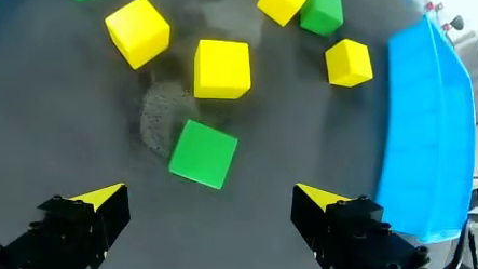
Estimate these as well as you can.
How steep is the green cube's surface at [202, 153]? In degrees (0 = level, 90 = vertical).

2°

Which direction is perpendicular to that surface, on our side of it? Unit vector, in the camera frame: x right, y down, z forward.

x=0.28, y=-0.12, z=-0.95

